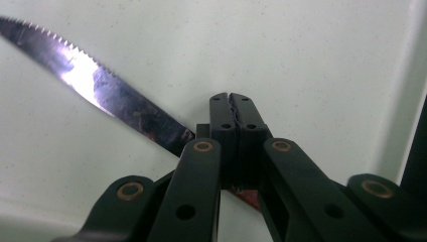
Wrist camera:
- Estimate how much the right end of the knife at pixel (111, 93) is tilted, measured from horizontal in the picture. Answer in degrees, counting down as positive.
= 35
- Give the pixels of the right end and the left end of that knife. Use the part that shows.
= (186, 146) and (0, 16)
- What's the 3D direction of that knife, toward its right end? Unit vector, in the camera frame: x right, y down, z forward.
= [0.79, 0.59, 0.19]
